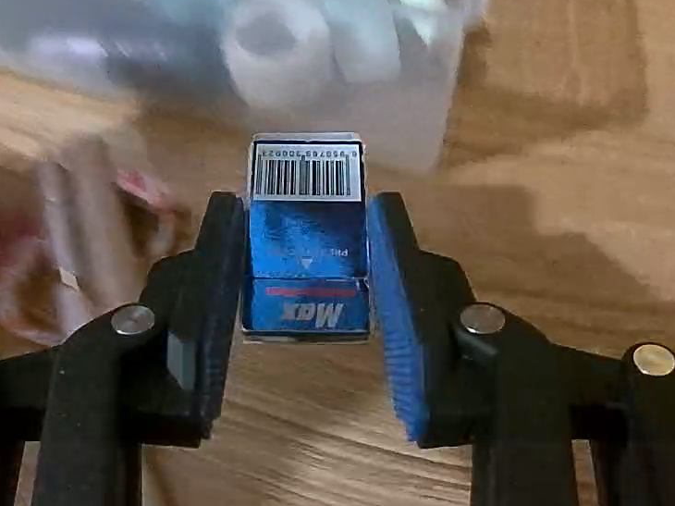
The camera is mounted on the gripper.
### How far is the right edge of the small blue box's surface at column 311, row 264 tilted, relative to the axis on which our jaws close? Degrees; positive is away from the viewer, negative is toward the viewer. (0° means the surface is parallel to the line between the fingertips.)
-2

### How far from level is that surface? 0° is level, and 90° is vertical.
18°

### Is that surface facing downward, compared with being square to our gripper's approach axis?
No

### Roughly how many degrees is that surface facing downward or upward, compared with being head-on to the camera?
Up by 8°

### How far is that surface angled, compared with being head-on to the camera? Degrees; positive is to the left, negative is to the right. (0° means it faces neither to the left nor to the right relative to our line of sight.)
0

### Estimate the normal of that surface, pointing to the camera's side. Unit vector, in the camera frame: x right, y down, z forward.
x=0.04, y=-0.16, z=-0.99

